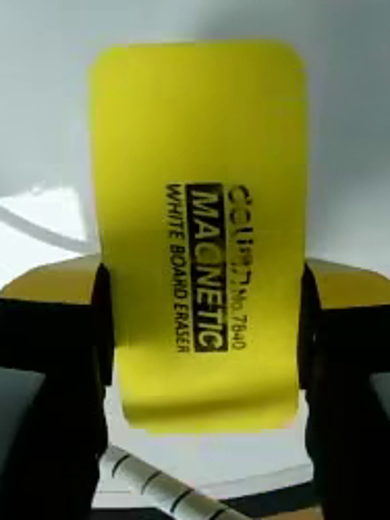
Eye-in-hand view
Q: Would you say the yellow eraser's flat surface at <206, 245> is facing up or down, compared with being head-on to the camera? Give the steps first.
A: Normal (right, down, forward): [-0.02, 0.35, -0.94]
Result: down
